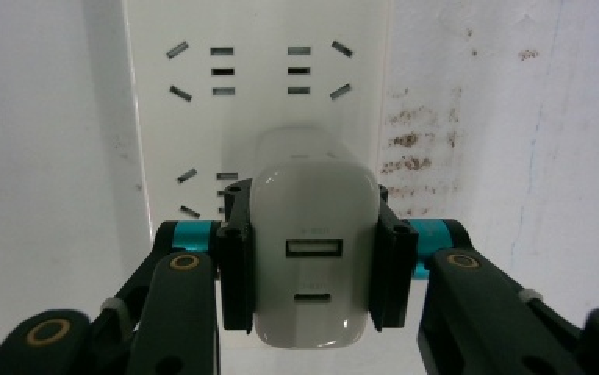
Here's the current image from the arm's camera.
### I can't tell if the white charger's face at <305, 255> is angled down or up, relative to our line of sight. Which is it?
down

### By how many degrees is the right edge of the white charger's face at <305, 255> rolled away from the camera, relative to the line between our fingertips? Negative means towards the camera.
0

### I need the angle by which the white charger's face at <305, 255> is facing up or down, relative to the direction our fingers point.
2° up

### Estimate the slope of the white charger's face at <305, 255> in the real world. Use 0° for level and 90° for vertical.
2°

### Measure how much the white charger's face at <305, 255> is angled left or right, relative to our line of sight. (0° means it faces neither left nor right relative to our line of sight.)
7° right

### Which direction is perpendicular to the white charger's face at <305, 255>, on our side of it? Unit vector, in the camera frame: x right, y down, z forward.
(0.10, 0.27, -0.96)

